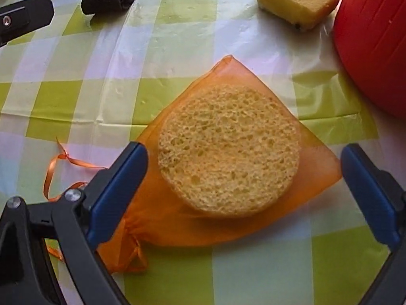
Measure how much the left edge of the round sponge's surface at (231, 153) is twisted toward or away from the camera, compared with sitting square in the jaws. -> Toward by 1°
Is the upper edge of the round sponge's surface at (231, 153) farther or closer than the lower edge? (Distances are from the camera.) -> Farther
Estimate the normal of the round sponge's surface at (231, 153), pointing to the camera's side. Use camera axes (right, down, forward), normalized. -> (-0.13, -0.31, -0.94)
